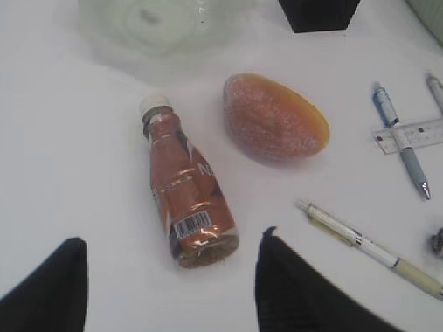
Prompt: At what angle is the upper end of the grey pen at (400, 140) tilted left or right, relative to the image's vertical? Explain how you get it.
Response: Ends: upper (374, 84); lower (428, 199)
Result: left by 25 degrees

